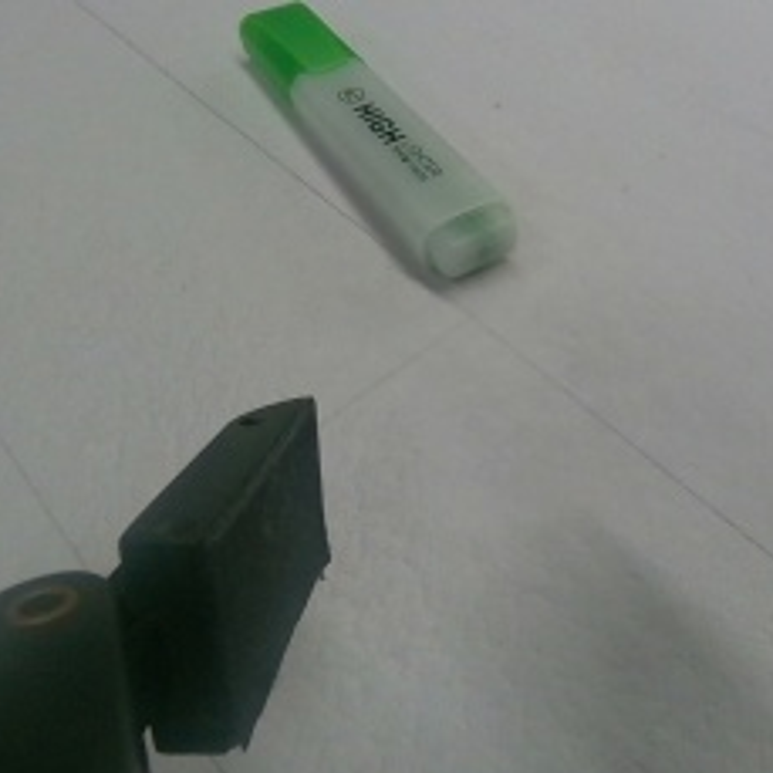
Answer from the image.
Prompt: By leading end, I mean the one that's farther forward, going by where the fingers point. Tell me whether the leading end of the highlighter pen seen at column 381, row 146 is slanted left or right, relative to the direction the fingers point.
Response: Left.

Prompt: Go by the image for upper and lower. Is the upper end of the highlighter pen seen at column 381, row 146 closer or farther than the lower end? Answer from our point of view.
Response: Farther.

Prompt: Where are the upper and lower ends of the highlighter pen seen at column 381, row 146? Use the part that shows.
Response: column 257, row 5 and column 489, row 269

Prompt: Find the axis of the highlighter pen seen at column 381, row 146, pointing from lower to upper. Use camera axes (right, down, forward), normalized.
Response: x=-0.46, y=-0.69, z=0.56

